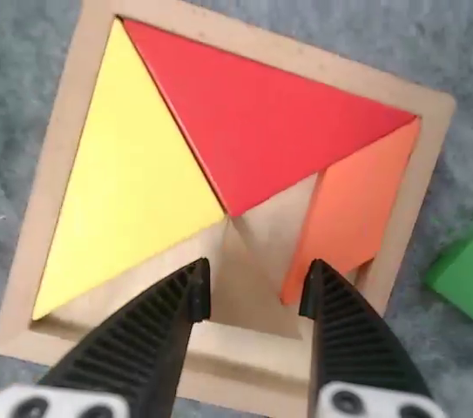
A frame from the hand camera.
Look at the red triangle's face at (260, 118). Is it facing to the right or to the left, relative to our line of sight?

to the right

